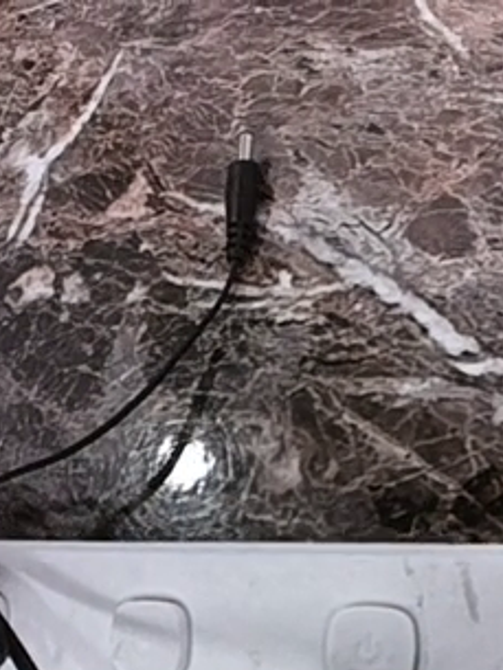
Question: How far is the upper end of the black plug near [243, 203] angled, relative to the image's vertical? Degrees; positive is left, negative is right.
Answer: -3

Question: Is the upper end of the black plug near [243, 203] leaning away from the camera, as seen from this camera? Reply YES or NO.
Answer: YES

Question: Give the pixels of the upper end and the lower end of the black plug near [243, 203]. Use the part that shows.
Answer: [248, 132] and [239, 273]

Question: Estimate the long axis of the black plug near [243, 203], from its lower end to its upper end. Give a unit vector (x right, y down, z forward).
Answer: (0.02, -0.93, 0.35)

